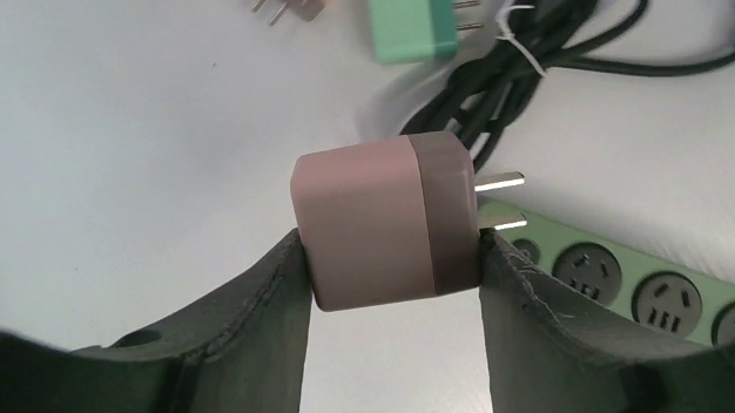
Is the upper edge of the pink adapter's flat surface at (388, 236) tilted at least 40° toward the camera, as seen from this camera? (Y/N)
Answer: N
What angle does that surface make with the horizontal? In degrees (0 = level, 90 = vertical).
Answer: 19°.
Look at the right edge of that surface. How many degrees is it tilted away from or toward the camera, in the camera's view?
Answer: Away by 2°.
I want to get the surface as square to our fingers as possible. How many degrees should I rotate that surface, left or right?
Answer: Turn it left by 4°.
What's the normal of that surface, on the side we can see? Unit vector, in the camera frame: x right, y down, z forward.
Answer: (-0.01, 0.36, -0.93)
